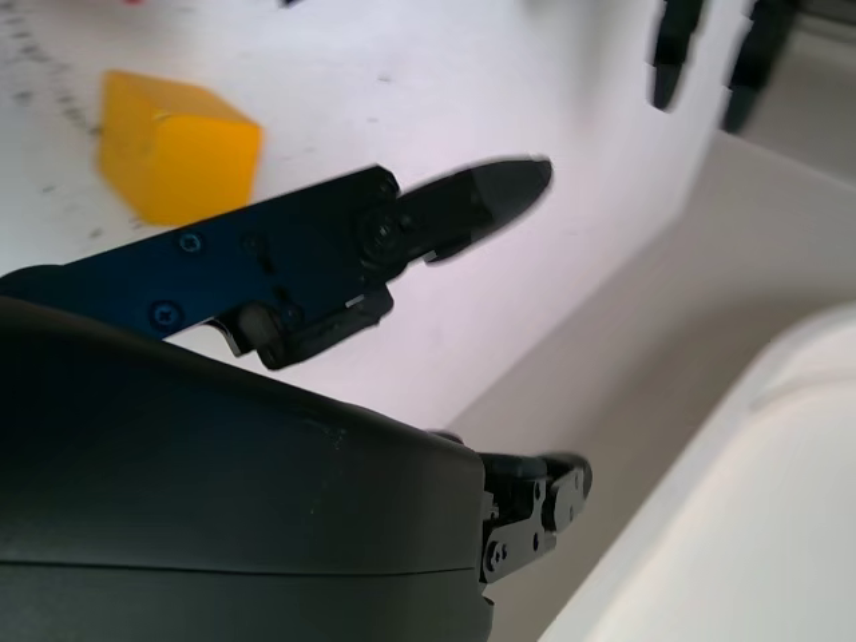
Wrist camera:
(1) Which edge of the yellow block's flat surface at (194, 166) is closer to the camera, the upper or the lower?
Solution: upper
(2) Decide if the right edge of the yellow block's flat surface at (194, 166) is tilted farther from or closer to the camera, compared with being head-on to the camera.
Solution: farther
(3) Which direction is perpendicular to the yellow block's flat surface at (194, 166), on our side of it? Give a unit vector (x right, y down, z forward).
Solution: x=0.68, y=0.56, z=-0.47
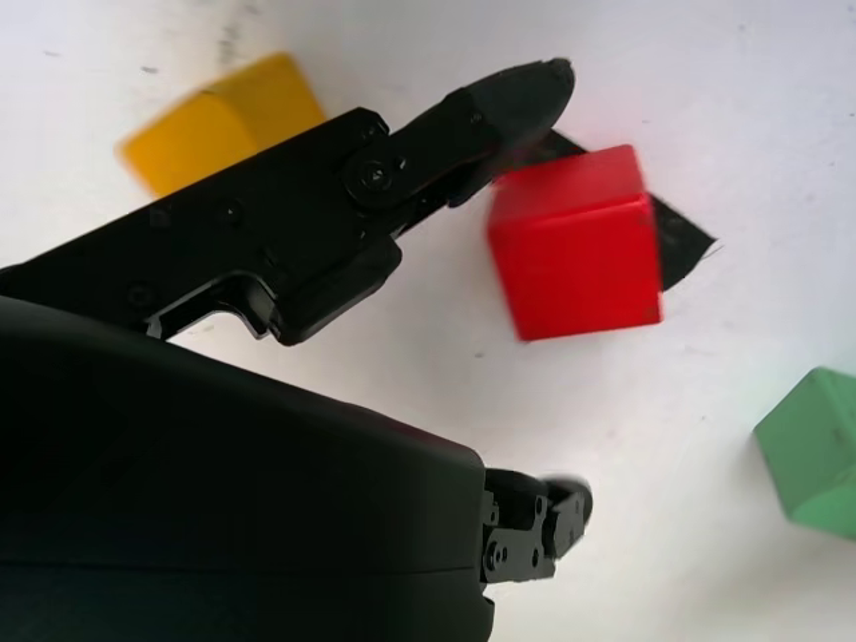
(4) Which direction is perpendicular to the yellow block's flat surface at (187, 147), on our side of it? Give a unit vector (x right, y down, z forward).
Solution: x=-0.22, y=0.60, z=-0.77
